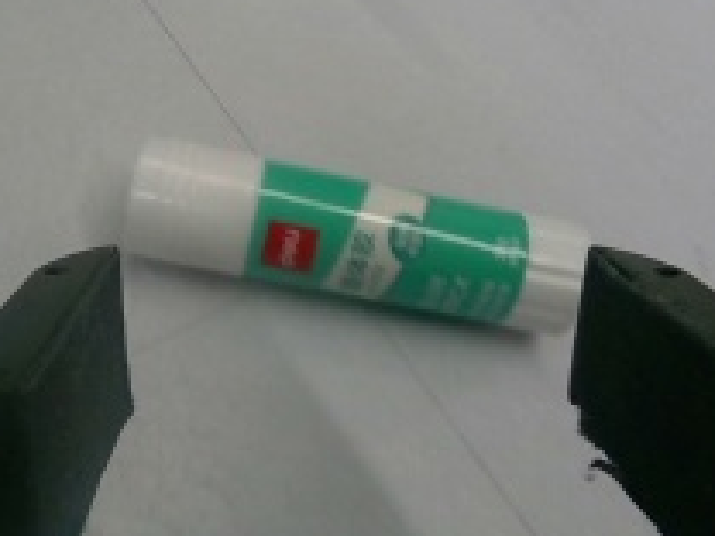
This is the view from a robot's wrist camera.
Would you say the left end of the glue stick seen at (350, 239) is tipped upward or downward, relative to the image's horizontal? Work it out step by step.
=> Ends: left (132, 191); right (579, 289)
Result: Up.
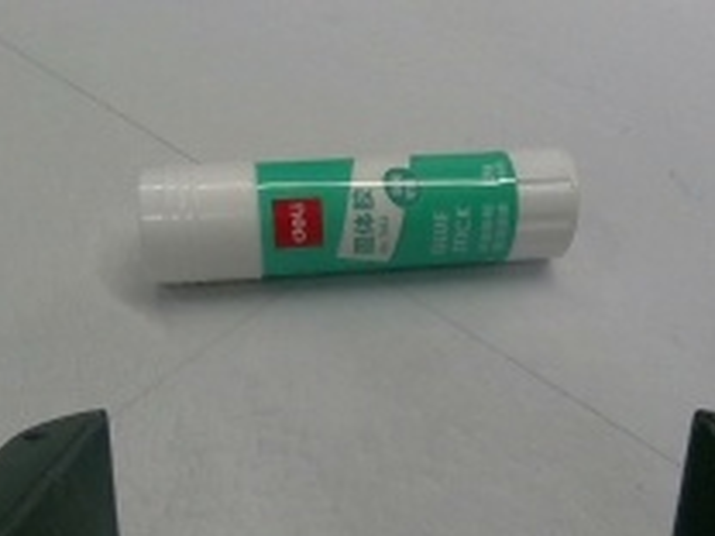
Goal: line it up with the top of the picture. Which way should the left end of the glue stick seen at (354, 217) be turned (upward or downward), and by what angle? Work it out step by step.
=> Ends: left (140, 227); right (575, 207)
Result: Turn it 3° up.
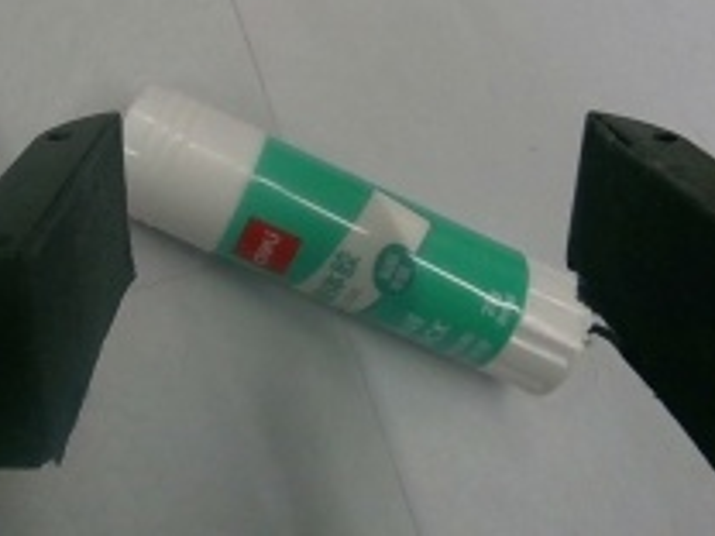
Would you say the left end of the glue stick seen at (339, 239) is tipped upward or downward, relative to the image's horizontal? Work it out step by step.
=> Ends: left (118, 131); right (579, 355)
Result: Up.
